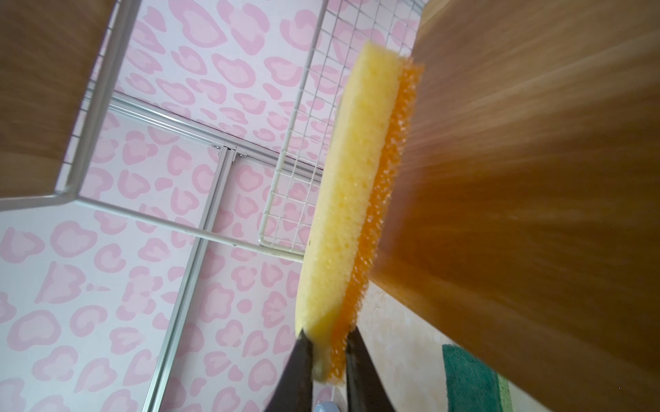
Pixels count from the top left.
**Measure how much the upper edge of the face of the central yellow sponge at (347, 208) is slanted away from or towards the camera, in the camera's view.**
towards by 4°

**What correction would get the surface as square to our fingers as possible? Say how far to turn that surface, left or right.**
turn it right by 3°

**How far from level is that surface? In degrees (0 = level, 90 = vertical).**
69°

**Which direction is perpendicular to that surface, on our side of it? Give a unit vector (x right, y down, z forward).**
[-0.03, 0.06, -1.00]

